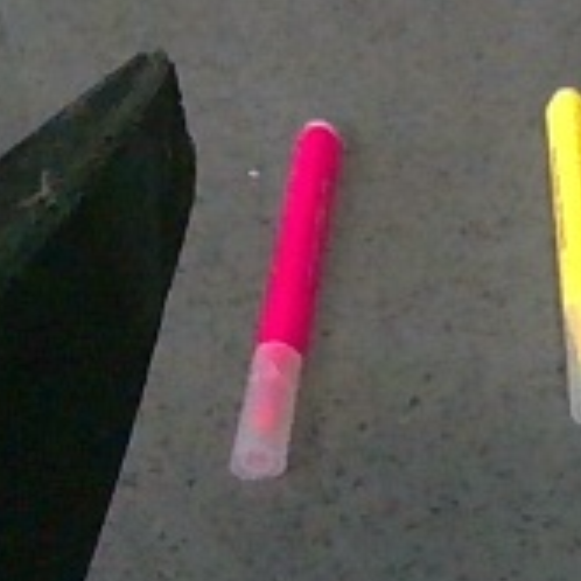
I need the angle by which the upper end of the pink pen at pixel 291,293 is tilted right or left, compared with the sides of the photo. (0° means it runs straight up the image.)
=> Right by 11 degrees
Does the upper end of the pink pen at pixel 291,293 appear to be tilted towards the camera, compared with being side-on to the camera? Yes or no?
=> No
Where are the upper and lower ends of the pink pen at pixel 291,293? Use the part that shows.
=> 324,121 and 255,479
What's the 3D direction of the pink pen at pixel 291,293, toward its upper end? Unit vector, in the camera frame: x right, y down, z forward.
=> [0.13, -0.76, 0.64]
